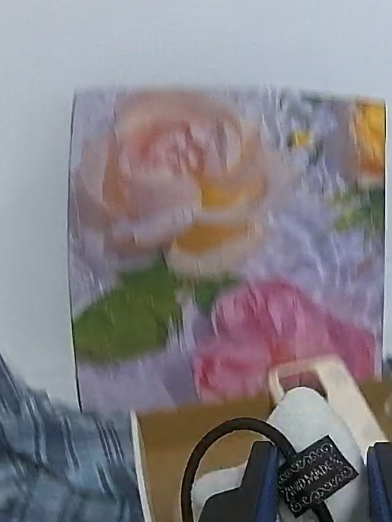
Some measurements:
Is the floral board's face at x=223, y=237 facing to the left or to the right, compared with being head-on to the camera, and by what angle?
right by 6°
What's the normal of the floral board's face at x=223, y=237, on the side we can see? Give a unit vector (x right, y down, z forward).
[0.05, 0.01, -1.00]
